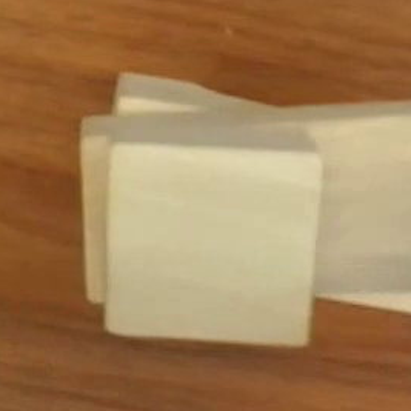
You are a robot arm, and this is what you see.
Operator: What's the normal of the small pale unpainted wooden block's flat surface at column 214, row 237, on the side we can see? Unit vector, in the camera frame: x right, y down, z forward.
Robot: (0.03, 0.28, -0.96)
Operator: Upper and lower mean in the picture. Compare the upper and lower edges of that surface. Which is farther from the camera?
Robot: lower
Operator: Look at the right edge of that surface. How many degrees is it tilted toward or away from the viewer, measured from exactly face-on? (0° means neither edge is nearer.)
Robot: 2 degrees away
